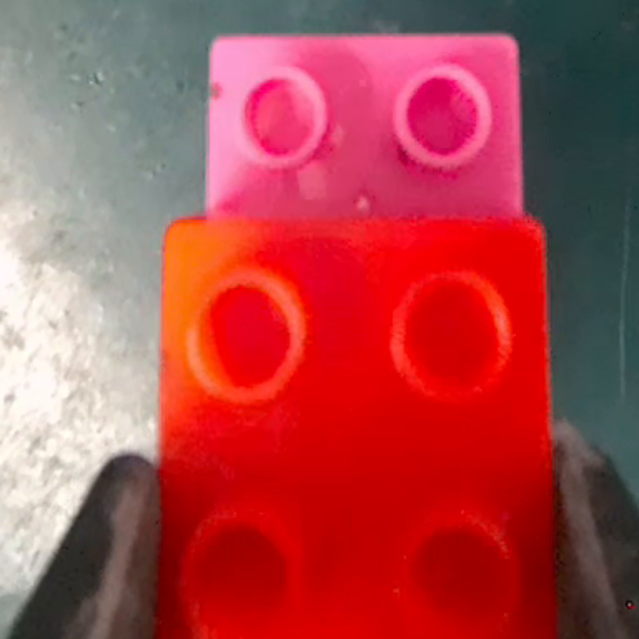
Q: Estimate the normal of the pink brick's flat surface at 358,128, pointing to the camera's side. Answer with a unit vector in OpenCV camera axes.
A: (-0.08, 0.13, -0.99)
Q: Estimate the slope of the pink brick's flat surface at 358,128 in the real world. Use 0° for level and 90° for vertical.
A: 15°
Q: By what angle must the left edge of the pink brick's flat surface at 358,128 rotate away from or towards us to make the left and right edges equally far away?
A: turn it 2° towards us
